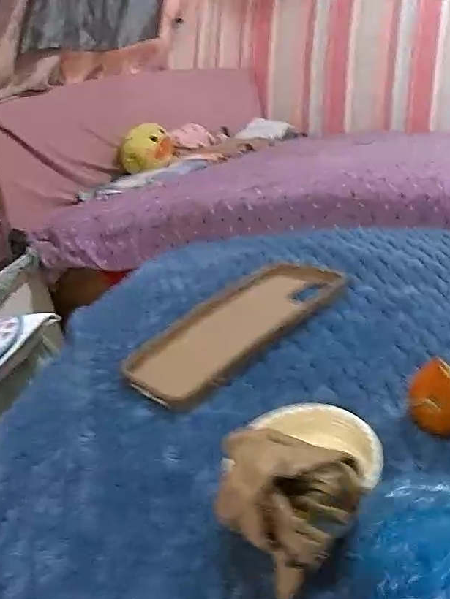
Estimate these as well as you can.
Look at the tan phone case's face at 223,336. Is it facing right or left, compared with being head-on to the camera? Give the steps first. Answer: Normal (right, down, forward): (-0.23, -0.89, -0.39)
Result: Left.
